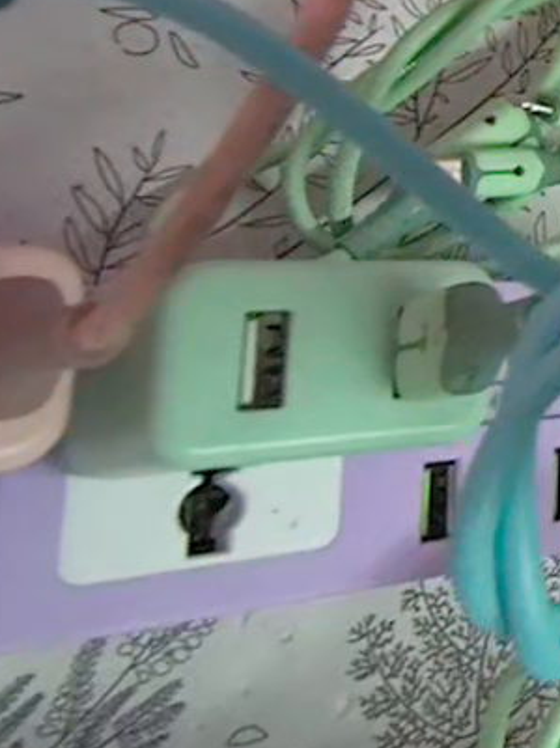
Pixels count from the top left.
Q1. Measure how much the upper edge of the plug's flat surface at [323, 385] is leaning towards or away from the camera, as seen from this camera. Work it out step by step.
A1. Normal (right, down, forward): x=0.28, y=-0.04, z=-0.96
Result: Away by 2°.

